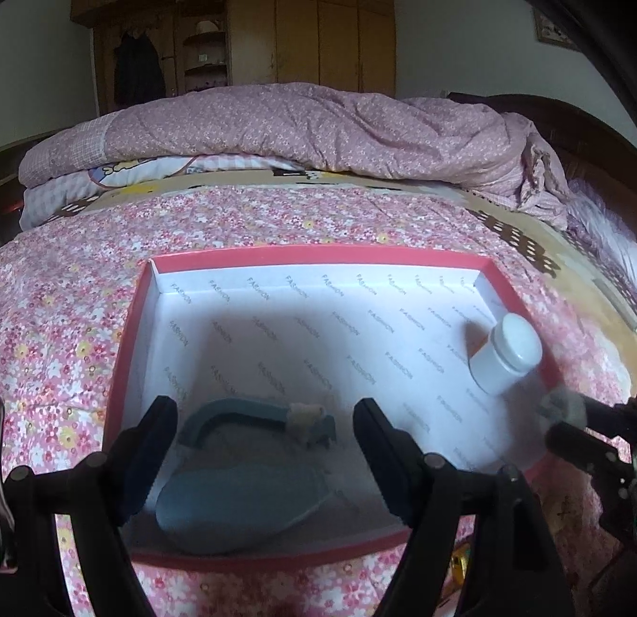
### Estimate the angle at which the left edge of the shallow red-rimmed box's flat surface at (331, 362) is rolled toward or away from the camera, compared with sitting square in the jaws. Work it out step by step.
Normal (right, down, forward): x=0.17, y=-0.65, z=-0.74
Line between the fingertips: x=0.98, y=0.01, z=0.20
Result: Toward by 1 degree

